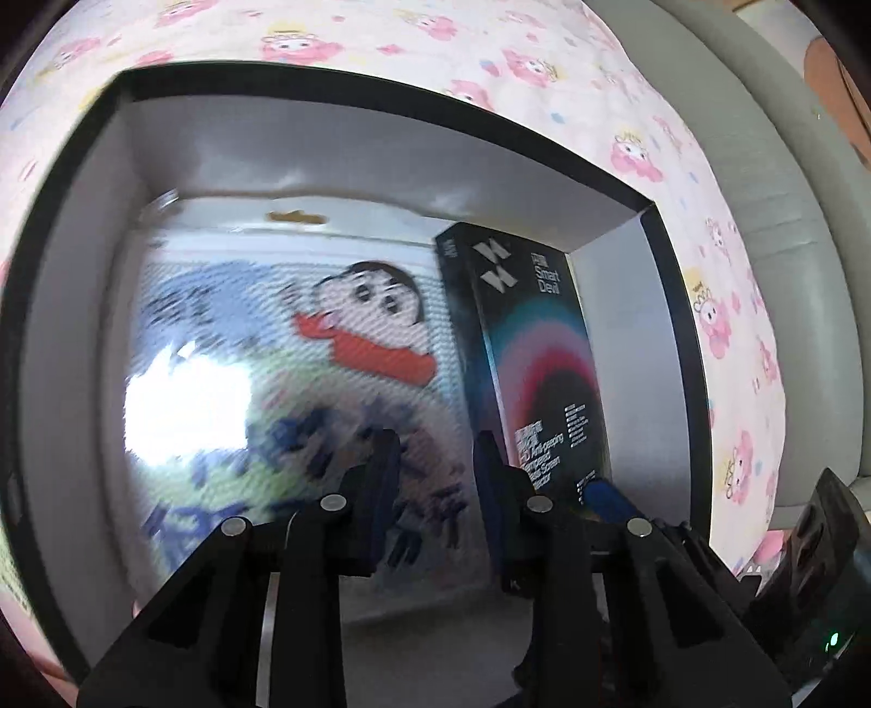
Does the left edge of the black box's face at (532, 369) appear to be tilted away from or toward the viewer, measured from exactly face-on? toward the viewer
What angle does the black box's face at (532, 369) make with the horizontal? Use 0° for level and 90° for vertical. 8°
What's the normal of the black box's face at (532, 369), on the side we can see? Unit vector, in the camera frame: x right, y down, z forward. x=0.54, y=-0.21, z=-0.81
